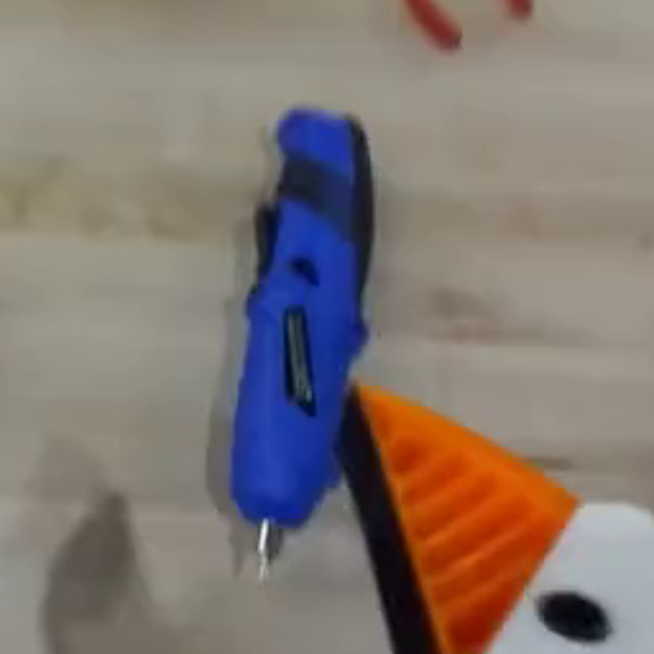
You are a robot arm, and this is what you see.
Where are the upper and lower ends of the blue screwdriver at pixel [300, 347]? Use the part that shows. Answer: [340, 112] and [260, 575]
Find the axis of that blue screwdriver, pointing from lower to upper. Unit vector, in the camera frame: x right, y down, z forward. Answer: (0.14, -0.91, 0.39)
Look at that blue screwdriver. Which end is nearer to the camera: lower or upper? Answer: The lower end.
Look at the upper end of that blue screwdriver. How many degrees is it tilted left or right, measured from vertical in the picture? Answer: 10° right.
